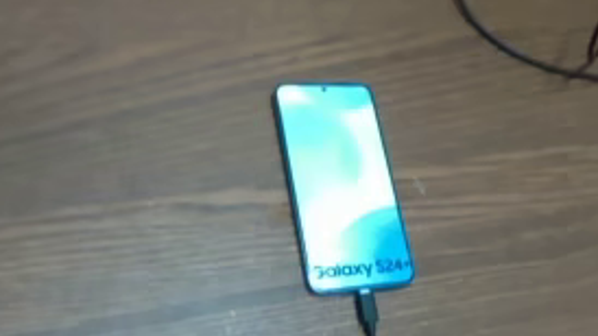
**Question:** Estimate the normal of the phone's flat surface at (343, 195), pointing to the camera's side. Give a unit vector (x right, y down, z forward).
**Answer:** x=0.23, y=-0.46, z=-0.86

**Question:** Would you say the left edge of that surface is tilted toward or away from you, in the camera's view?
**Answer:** Toward me.

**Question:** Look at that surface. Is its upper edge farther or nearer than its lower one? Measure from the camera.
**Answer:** Farther.

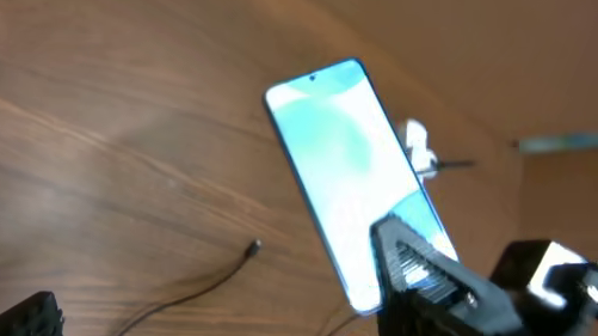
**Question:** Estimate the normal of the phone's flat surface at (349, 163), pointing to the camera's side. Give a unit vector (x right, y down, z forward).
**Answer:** x=0.20, y=-0.17, z=-0.96

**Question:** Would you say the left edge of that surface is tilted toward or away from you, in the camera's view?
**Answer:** Toward me.

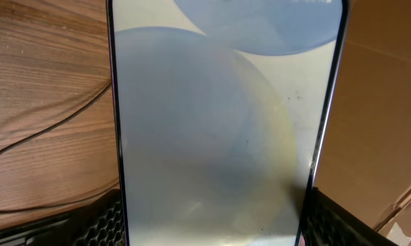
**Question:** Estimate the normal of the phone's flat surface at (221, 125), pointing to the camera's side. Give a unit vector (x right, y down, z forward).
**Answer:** x=0.02, y=0.30, z=-0.95

